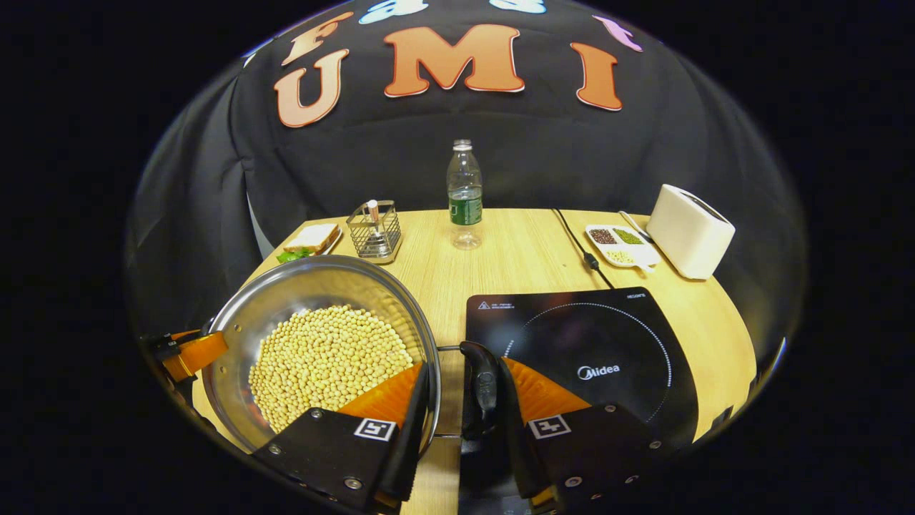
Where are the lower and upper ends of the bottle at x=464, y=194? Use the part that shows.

x=465, y=249 and x=464, y=139

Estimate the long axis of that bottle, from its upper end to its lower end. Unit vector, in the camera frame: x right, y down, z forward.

x=0.02, y=0.88, z=0.48

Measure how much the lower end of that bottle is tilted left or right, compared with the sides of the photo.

1 deg right

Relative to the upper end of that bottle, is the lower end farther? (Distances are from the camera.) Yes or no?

Yes

